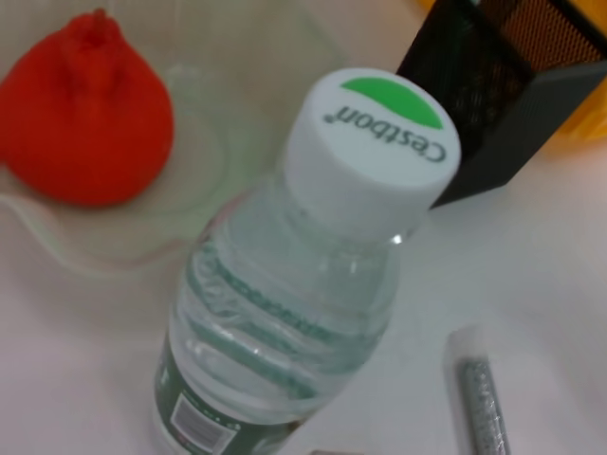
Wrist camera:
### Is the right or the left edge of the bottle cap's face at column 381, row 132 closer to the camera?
left

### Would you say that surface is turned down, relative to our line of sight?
no

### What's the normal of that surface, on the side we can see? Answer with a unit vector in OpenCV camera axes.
[0.27, -0.53, -0.80]

